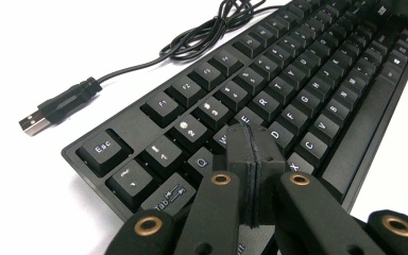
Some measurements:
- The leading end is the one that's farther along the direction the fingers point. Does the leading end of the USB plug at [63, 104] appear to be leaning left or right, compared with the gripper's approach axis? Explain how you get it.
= Ends: right [97, 82]; left [24, 130]
Axis, left to right (right, down, forward): (0.66, -0.65, 0.37)
Fingers: (0.09, -0.32, 0.94)
Result: right
